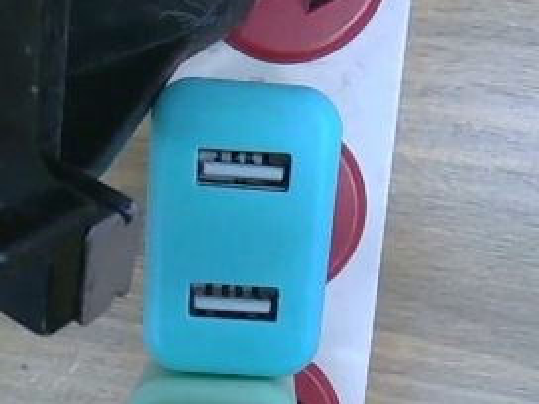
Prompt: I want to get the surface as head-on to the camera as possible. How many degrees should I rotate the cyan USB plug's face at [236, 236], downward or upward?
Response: turn it 2° up

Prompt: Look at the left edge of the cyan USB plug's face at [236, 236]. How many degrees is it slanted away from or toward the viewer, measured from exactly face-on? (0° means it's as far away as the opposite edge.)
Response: 2° toward

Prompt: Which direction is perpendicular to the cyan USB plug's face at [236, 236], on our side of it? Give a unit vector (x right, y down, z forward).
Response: x=0.08, y=0.00, z=-1.00

